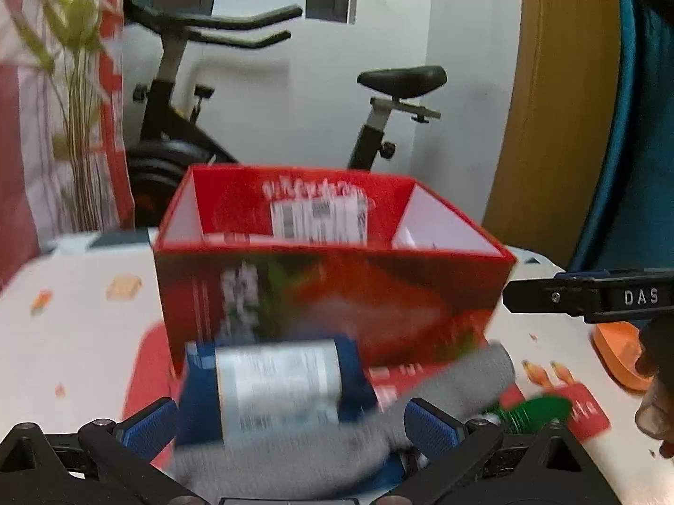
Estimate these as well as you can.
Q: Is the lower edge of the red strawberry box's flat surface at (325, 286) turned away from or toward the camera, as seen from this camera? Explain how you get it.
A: Normal (right, down, forward): x=0.23, y=0.46, z=-0.86
Result: away
